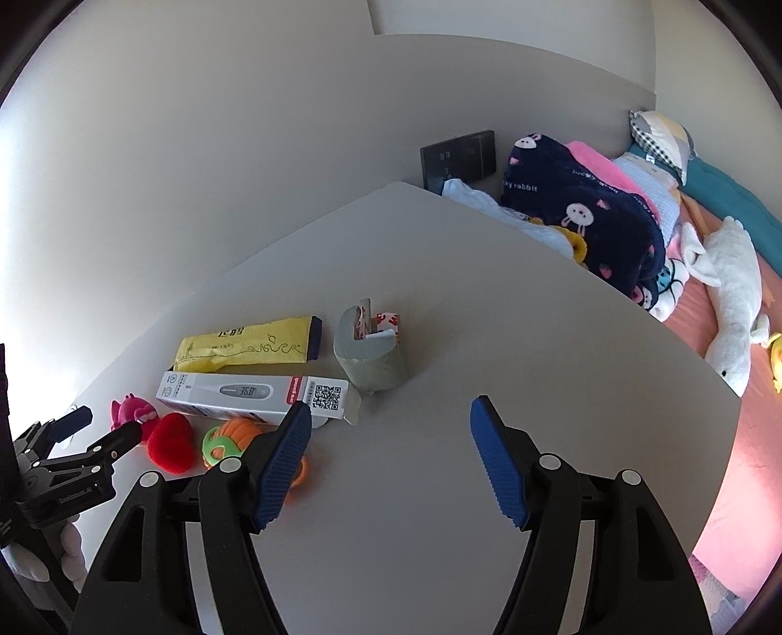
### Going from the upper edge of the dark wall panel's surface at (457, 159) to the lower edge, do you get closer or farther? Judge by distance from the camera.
Farther

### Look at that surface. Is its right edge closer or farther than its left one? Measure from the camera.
Farther

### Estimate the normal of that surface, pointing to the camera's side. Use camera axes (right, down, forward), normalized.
[0.57, 0.53, -0.63]

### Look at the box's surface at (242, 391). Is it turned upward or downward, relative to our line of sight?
Upward

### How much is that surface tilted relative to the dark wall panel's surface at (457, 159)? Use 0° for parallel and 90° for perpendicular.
87°

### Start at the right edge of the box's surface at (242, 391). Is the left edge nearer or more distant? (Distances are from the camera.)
More distant

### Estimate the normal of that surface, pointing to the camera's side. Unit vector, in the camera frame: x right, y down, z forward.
[-0.14, -0.65, -0.74]

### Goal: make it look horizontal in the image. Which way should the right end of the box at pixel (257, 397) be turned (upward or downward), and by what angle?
Turn it upward by 2°

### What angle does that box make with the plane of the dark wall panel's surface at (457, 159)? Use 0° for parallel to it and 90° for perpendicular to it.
37°

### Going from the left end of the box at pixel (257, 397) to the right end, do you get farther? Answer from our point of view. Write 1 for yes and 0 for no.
0

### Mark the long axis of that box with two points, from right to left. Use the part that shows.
(360, 397) and (156, 391)

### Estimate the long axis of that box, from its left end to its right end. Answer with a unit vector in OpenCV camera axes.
[0.99, -0.08, -0.12]

